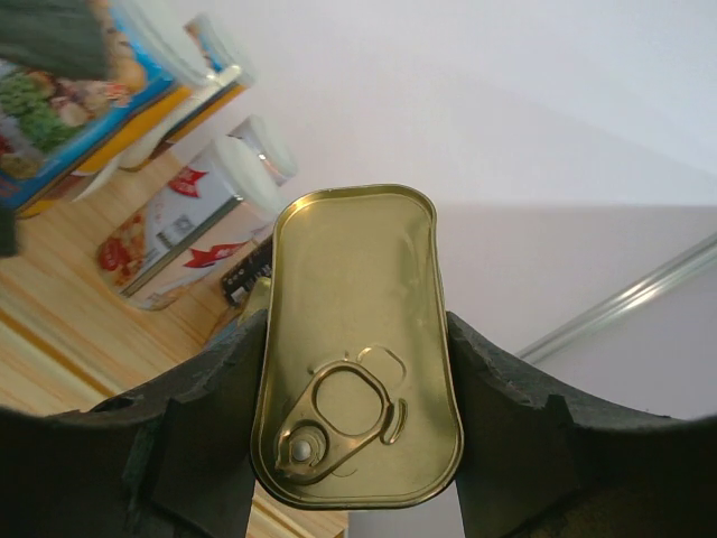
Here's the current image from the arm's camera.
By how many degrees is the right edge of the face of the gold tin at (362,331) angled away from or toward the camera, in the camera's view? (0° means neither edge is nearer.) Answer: Toward by 7°.
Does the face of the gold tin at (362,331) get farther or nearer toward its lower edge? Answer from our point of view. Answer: Nearer.
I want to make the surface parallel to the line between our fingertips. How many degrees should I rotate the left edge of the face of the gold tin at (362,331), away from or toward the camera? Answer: Turn it toward the camera by 7°.
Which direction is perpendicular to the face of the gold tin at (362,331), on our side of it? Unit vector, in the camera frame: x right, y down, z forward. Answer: x=-0.12, y=-0.54, z=-0.84
